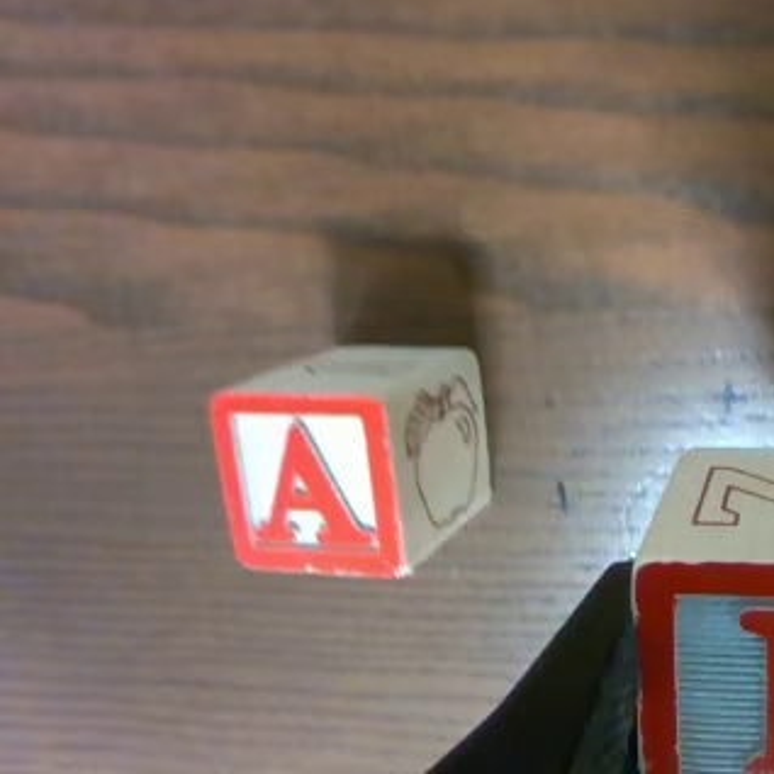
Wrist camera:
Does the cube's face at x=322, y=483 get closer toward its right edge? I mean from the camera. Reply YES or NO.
YES
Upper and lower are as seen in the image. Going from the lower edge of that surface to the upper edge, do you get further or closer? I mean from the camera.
Closer
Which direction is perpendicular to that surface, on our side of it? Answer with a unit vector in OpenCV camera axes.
(-0.51, 0.26, -0.82)
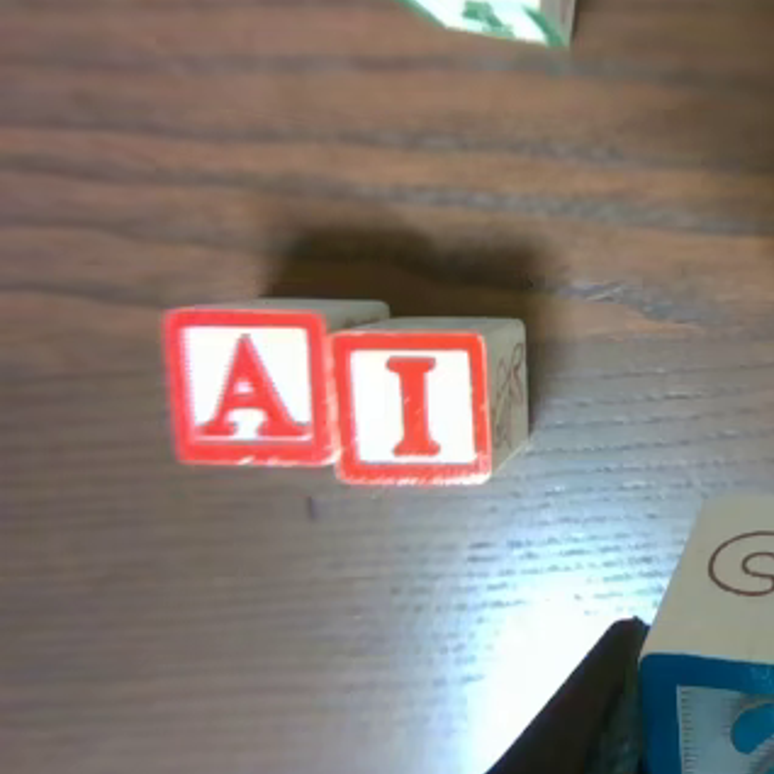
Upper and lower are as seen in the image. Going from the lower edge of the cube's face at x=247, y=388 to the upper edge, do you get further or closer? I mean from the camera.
Closer
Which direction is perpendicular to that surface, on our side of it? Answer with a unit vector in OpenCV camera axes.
(-0.39, 0.16, -0.91)
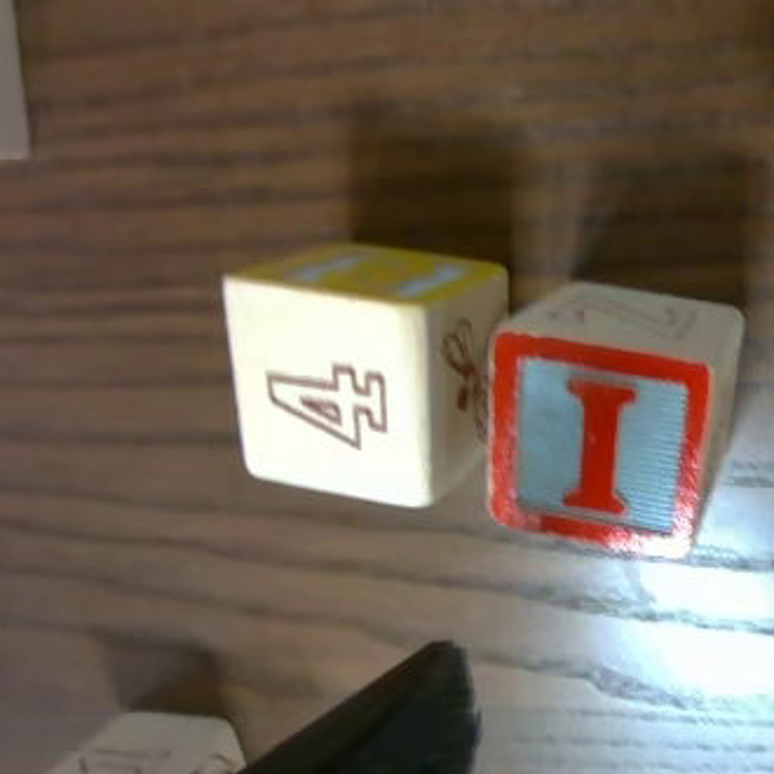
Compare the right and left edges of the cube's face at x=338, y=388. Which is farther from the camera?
The left edge
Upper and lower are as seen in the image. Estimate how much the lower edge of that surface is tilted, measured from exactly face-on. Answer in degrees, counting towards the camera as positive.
-22
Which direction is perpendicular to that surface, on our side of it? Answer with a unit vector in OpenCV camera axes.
(-0.51, 0.30, -0.81)
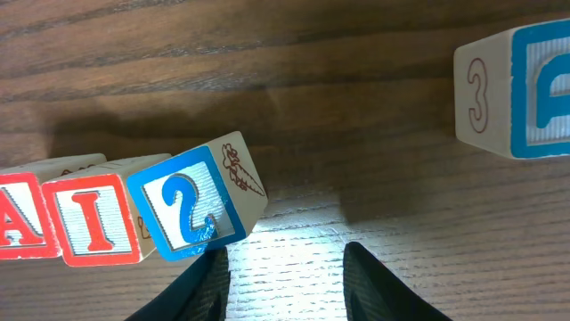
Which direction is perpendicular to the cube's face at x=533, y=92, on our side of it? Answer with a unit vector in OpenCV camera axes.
(-0.19, 0.20, -0.96)
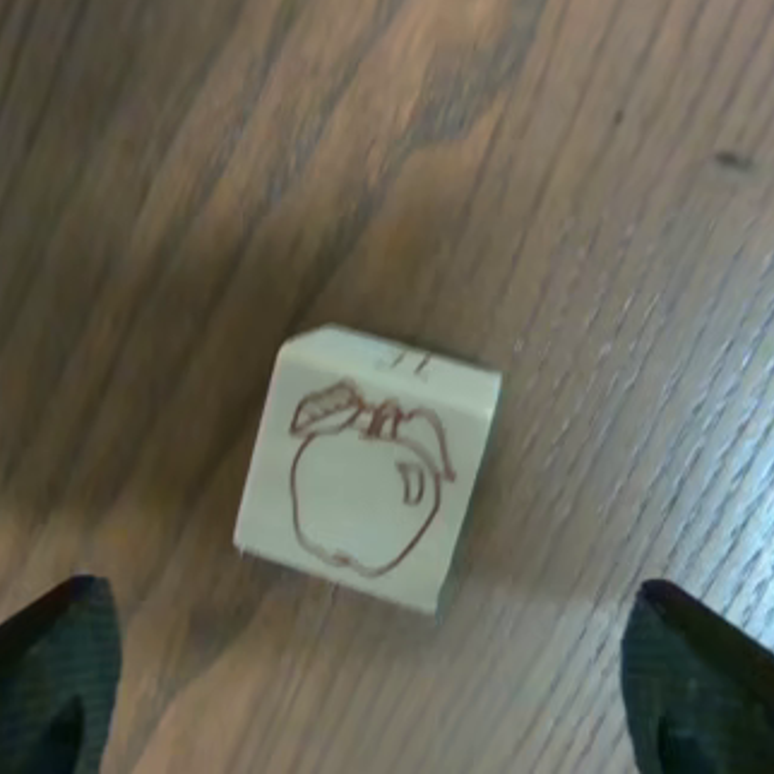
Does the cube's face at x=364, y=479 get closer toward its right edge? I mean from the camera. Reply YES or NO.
YES
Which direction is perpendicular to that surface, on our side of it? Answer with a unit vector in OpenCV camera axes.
(-0.17, 0.15, -0.97)
